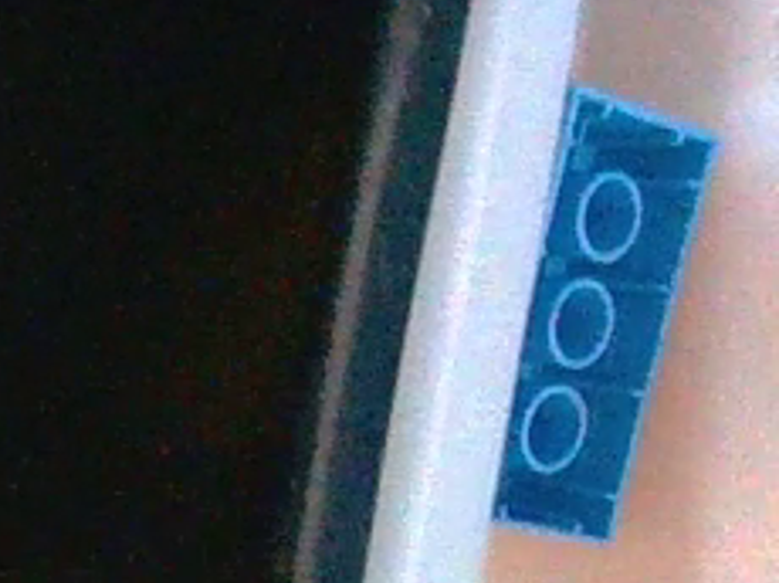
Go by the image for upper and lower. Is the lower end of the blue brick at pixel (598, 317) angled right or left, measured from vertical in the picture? left
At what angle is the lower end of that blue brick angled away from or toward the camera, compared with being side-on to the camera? 4° toward
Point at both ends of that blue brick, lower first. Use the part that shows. (555, 534) and (641, 91)
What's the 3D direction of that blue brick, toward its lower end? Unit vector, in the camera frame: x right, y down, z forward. x=-0.15, y=0.99, z=-0.07
